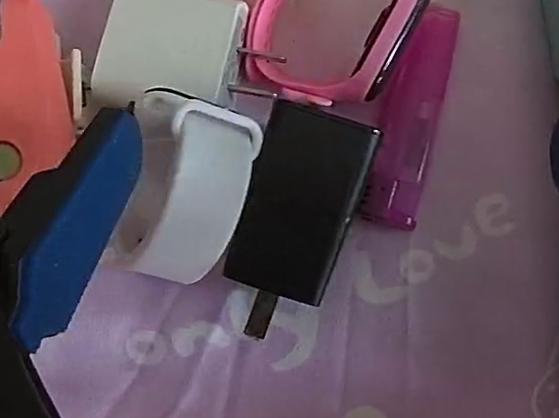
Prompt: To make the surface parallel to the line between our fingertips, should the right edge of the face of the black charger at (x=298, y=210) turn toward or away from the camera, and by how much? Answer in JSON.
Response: {"turn": "toward", "degrees": 5}

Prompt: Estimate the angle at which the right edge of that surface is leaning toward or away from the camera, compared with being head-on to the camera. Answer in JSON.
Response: {"direction": "away", "degrees": 2}

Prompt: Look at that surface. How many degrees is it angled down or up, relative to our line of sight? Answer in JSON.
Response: {"direction": "down", "degrees": 1}

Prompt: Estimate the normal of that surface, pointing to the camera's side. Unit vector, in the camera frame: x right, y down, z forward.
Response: [0.00, 0.01, -1.00]

